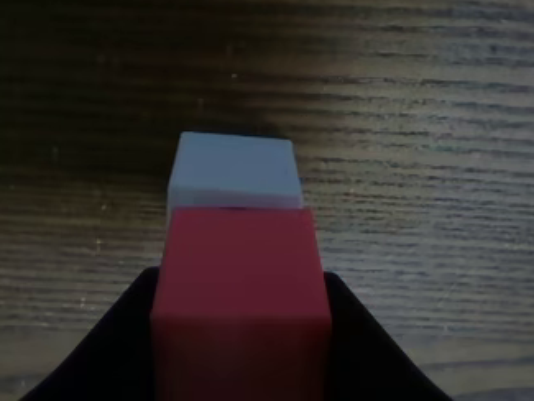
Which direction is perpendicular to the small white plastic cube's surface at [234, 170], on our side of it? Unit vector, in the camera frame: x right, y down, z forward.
[0.10, -0.82, -0.56]
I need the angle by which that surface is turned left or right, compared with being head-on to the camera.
7° right.
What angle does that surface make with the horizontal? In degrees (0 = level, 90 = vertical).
85°.
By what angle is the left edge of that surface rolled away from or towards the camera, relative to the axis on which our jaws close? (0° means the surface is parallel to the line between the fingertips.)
5° towards.
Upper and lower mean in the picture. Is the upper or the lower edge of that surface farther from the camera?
Upper.
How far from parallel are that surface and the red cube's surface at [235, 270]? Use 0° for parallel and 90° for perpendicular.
2°.
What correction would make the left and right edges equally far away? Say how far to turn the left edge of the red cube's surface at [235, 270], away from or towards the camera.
Turn it 3° away from the camera.
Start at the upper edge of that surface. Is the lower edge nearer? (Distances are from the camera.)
Yes.
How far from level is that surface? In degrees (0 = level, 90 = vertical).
84°.
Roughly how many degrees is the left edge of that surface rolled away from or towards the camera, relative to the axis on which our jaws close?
3° towards.
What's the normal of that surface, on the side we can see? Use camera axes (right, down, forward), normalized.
[0.06, -0.82, -0.57]
